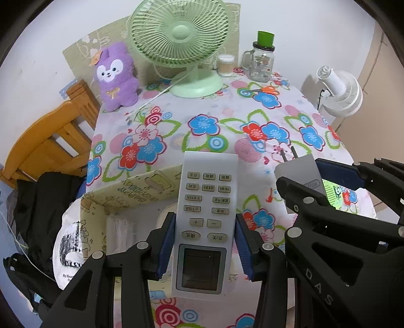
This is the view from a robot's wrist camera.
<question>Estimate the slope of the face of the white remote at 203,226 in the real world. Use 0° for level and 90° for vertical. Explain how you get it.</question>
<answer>Normal (right, down, forward): x=-0.07, y=-0.34, z=-0.94
Up: x=-0.07, y=-0.50, z=-0.86
Result: 11 degrees</answer>
